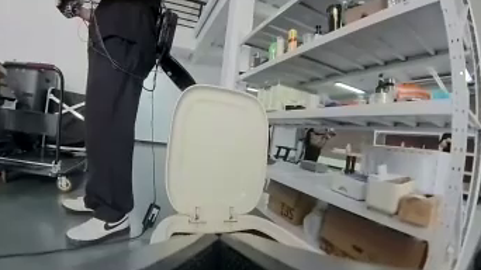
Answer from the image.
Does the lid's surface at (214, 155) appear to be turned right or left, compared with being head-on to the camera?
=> Right
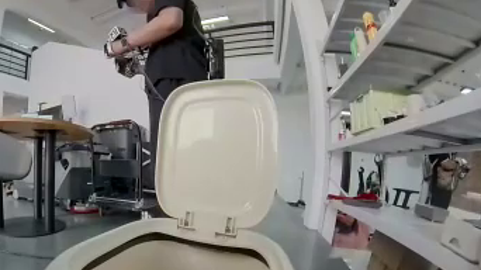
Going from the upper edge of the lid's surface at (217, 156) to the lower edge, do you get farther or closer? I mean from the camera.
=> Closer
